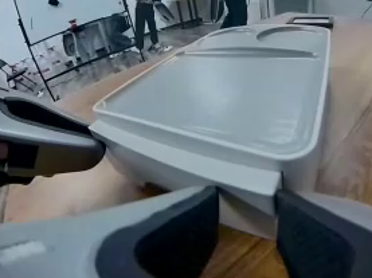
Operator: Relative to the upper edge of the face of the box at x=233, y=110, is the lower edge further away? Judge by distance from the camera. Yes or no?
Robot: no
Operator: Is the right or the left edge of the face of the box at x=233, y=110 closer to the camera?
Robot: right
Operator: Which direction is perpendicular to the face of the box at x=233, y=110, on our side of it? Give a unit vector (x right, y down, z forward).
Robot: [-0.31, -0.72, -0.63]
